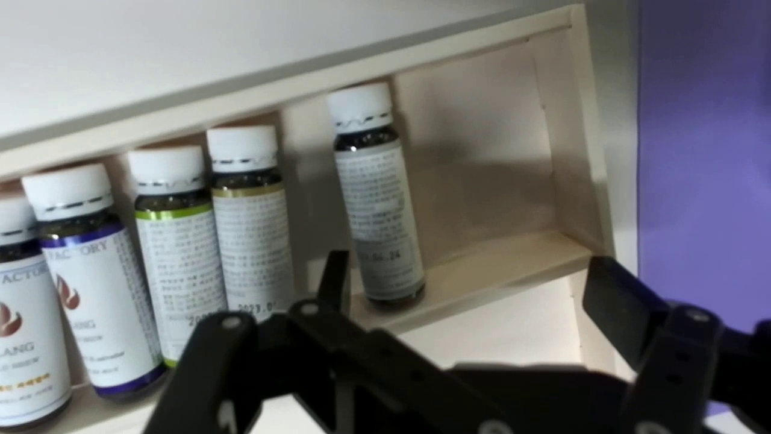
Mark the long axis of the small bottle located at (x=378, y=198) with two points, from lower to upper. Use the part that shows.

(x=402, y=306) and (x=353, y=87)

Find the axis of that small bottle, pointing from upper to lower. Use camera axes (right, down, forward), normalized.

x=0.21, y=0.95, z=0.21

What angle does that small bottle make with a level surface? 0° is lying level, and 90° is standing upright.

4°.

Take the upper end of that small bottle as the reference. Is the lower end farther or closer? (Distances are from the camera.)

Farther.

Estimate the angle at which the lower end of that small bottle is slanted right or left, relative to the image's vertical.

12° right.

